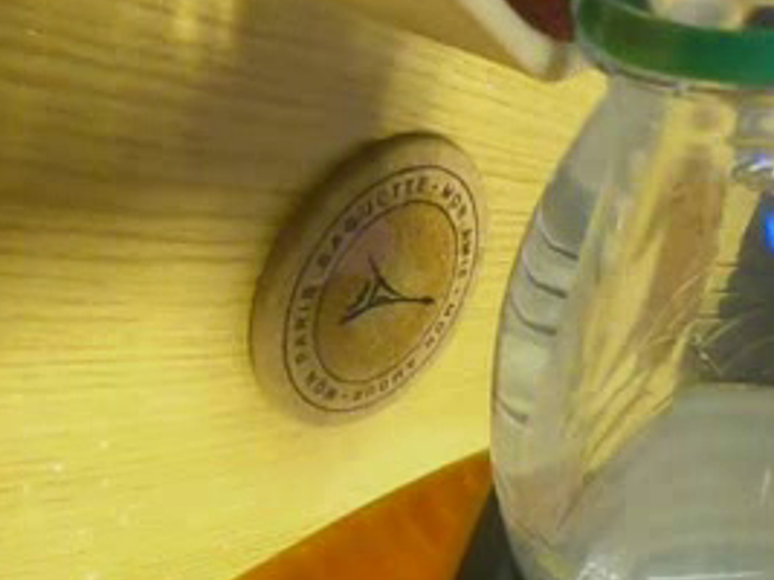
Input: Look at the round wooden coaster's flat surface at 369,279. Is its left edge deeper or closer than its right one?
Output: closer
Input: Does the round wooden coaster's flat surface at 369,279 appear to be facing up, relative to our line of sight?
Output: no
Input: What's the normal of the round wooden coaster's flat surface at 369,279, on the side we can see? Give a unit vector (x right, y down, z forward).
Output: (0.78, 0.34, -0.53)
